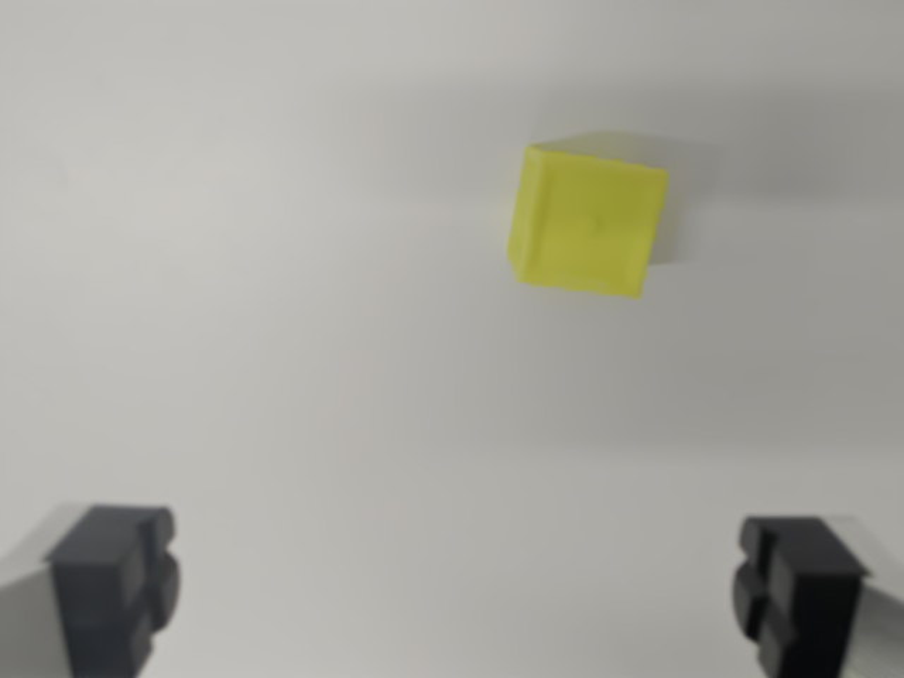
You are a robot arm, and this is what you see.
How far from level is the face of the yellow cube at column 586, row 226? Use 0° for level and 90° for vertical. 2 deg.
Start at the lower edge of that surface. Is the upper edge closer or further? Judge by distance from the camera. Closer.
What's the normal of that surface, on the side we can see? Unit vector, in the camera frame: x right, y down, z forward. x=0.05, y=0.29, z=-0.96
